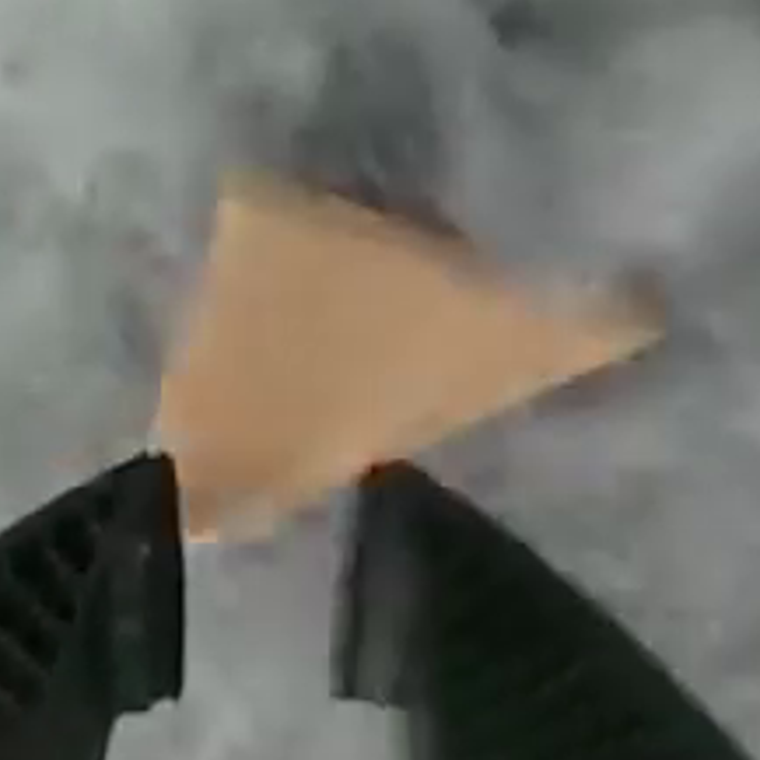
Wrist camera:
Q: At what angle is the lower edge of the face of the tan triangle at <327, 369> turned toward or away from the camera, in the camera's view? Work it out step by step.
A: Normal (right, down, forward): [-0.01, 0.52, -0.86]
Result: away by 31 degrees
